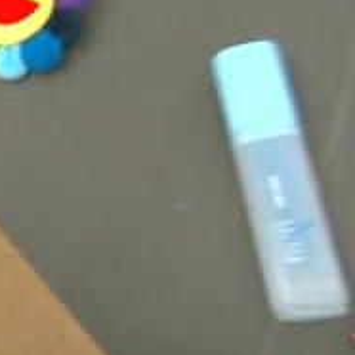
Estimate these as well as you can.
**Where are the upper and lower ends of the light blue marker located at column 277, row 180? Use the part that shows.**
column 241, row 44 and column 314, row 320

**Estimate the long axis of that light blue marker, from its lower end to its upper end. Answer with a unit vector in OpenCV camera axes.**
[-0.19, -0.91, 0.38]

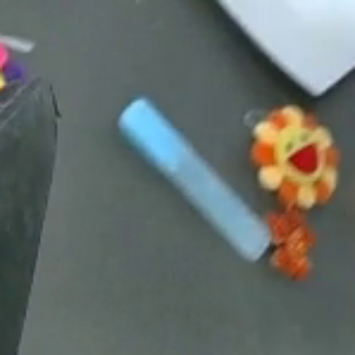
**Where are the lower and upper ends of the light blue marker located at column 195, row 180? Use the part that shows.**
column 265, row 253 and column 126, row 109

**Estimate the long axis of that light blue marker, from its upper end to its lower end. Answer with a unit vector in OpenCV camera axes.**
[0.69, 0.71, 0.15]

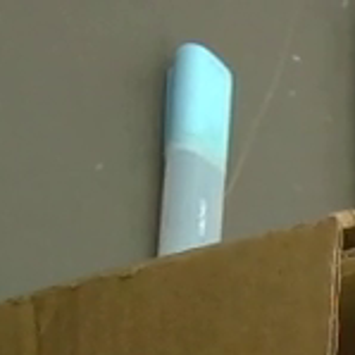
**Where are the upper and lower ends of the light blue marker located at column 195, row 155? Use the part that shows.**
column 199, row 44 and column 191, row 258

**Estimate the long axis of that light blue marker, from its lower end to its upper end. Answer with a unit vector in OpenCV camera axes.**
[0.09, -0.84, 0.53]

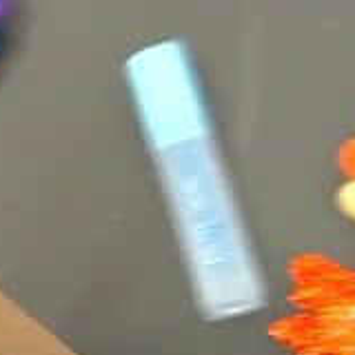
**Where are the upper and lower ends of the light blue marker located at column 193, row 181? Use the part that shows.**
column 152, row 47 and column 234, row 316

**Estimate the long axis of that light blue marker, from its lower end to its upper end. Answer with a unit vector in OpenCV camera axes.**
[-0.27, -0.90, 0.34]

